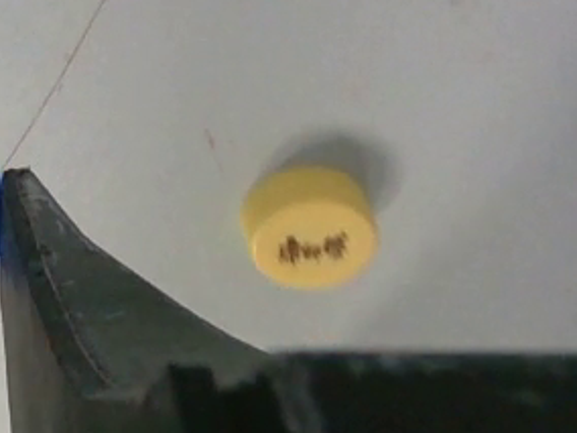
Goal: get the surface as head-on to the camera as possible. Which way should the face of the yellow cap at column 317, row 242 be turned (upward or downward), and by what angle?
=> Turn it 40 degrees up.
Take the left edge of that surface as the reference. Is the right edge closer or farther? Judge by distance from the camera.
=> Farther.
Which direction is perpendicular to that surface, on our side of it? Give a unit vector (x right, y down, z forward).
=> (0.17, 0.62, -0.77)
